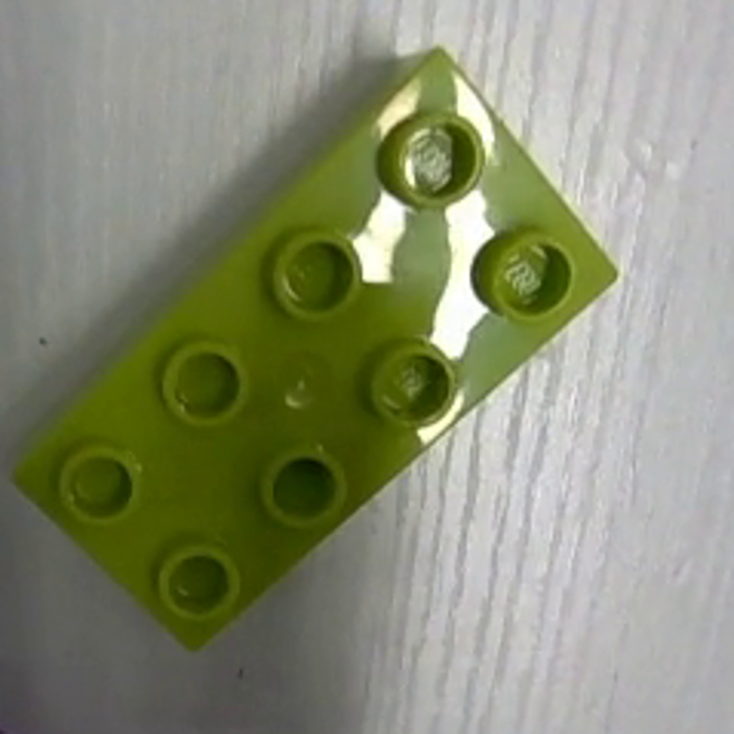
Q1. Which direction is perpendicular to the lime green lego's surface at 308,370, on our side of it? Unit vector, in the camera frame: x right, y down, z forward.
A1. x=0.09, y=0.18, z=-0.98

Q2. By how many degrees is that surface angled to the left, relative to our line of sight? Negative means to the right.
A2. -3

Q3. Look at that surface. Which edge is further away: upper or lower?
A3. Lower

